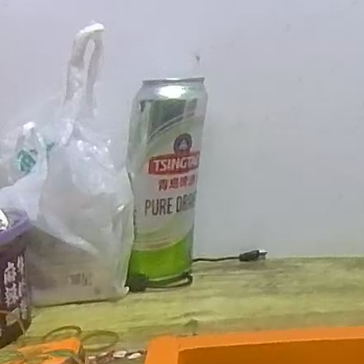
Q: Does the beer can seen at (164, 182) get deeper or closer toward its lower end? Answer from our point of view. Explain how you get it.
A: Ends: lower (164, 287); upper (173, 77)
Axis, upper to lower (right, down, forward): (0.03, 0.99, 0.14)
Result: Deeper.
